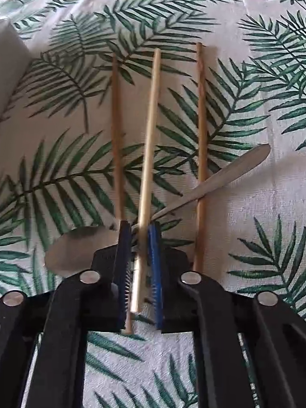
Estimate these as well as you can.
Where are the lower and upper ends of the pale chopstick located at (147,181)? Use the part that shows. (135,314) and (157,48)
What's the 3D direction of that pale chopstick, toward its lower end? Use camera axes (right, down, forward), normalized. x=-0.07, y=0.95, z=-0.31
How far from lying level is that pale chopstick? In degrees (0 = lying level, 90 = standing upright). 3 degrees.
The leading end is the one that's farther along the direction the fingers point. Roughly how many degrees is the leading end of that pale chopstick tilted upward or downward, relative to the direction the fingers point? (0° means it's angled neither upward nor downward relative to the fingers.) Upward by 49 degrees.
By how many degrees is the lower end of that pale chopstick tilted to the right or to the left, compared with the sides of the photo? To the left by 5 degrees.
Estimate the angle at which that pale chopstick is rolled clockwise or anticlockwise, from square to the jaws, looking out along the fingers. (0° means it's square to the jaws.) Clockwise by 6 degrees.
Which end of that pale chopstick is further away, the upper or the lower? The upper end.
